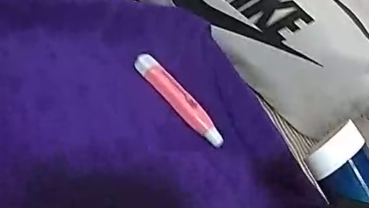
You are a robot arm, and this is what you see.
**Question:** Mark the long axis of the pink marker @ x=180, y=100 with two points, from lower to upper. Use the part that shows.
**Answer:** x=220, y=145 and x=137, y=57

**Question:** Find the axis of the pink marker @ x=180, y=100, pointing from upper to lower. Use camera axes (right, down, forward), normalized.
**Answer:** x=0.68, y=0.70, z=-0.20

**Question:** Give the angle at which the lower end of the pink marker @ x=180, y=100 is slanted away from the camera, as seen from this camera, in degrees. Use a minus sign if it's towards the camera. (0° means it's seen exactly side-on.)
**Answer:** -13

